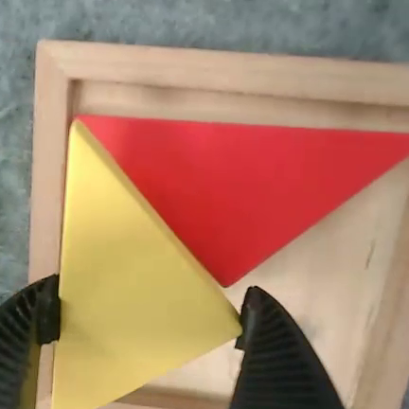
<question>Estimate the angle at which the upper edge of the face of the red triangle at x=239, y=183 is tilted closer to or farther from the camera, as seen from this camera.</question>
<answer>closer to the camera by 8 degrees</answer>
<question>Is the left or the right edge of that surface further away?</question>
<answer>the right edge</answer>
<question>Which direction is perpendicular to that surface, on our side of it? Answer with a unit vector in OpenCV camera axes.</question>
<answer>x=0.07, y=0.18, z=-0.98</answer>
